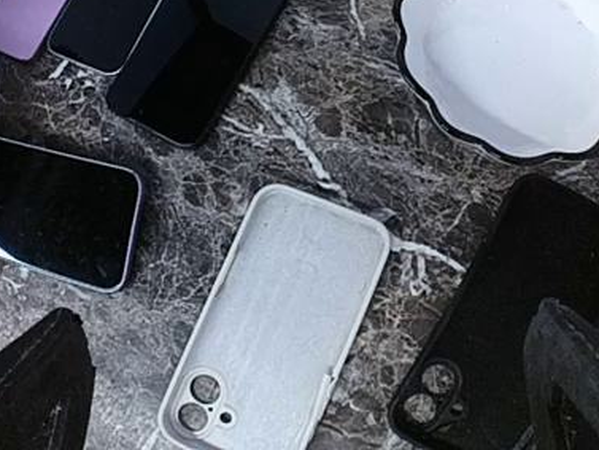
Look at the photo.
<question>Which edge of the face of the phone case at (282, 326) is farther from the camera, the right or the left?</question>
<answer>left</answer>
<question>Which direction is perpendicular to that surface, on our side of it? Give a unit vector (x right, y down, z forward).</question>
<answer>[-0.13, -0.15, -0.98]</answer>
